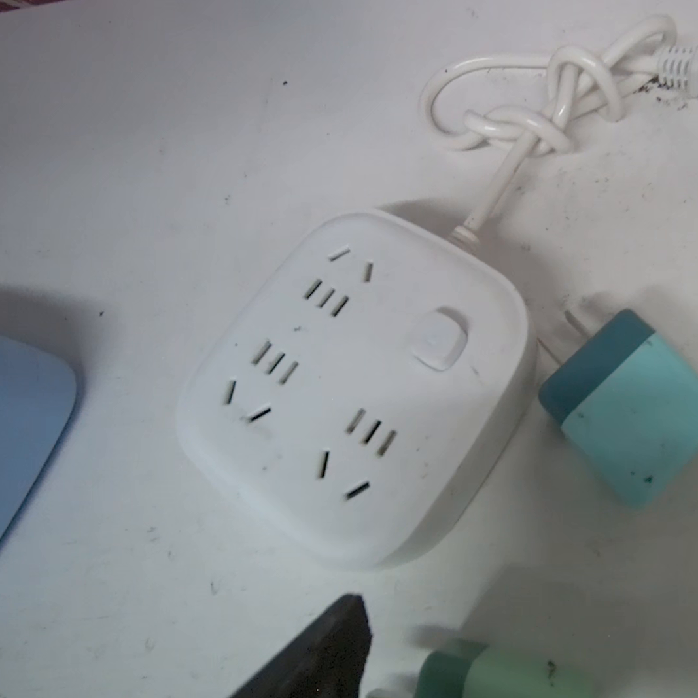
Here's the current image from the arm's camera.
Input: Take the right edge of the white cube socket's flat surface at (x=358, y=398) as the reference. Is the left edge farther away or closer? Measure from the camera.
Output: farther away
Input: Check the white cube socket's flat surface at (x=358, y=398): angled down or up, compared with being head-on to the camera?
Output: up
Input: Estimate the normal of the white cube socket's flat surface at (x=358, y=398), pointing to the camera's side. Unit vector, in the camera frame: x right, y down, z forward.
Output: x=-0.50, y=-0.37, z=-0.78
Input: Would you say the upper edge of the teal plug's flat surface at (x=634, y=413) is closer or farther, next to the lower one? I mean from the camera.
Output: farther
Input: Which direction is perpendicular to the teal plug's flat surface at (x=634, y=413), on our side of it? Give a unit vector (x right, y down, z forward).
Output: x=-0.47, y=-0.32, z=-0.82
